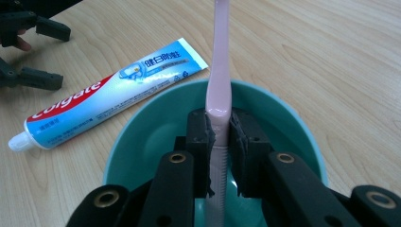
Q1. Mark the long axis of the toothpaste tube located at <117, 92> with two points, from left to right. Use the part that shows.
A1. <12, 150> and <198, 48>

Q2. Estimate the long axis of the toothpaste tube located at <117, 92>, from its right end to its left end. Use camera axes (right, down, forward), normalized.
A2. (-0.82, 0.52, -0.24)

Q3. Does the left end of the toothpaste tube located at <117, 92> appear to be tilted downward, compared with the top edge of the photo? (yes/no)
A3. Yes

